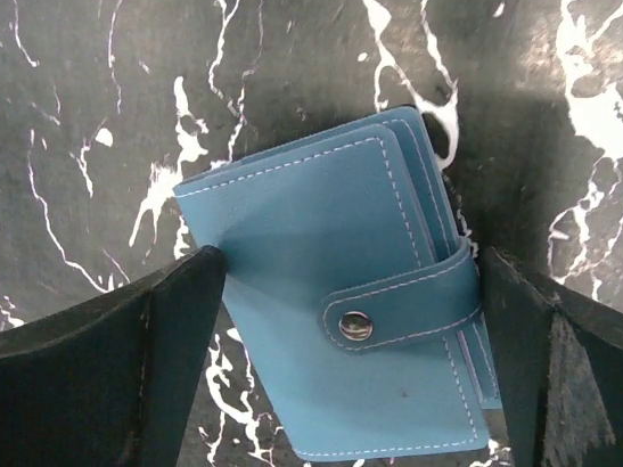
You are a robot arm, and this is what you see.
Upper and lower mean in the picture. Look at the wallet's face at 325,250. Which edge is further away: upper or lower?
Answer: lower
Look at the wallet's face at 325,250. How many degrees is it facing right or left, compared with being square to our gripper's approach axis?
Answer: 16 deg left
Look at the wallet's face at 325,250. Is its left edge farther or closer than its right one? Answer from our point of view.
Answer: farther
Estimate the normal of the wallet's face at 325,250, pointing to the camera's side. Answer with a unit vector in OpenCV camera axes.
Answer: [-0.34, 0.37, -0.87]
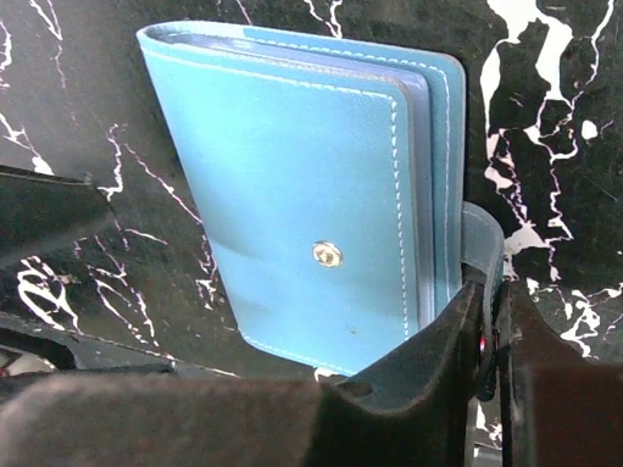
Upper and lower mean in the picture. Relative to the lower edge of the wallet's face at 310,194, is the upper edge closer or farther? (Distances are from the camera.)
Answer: closer
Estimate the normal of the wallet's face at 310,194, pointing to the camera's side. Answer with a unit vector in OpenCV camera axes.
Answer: [-0.48, 0.58, -0.66]
